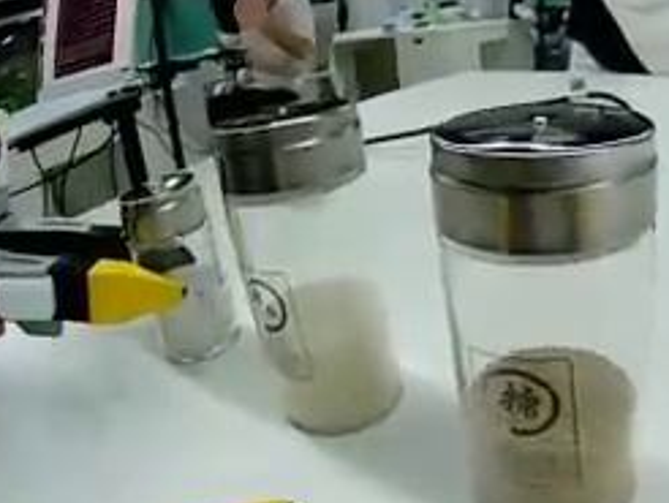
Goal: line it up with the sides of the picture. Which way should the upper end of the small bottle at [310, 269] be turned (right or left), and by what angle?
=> Turn it right by 12°
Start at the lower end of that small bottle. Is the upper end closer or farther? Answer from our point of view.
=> Closer
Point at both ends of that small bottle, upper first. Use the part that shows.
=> [283, 106] and [349, 430]
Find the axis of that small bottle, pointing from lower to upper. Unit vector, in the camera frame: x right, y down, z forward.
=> (-0.17, -0.93, -0.33)
